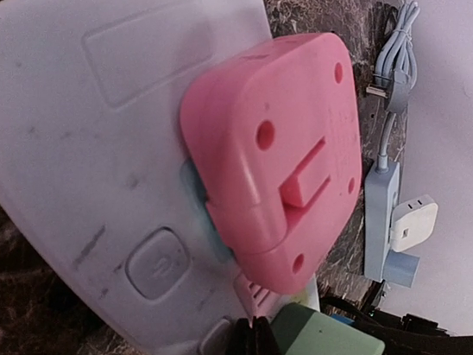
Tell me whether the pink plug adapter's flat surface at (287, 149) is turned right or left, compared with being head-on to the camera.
right
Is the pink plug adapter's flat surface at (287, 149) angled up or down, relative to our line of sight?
down
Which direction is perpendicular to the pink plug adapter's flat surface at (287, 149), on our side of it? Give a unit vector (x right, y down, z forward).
(0.71, 0.19, -0.68)
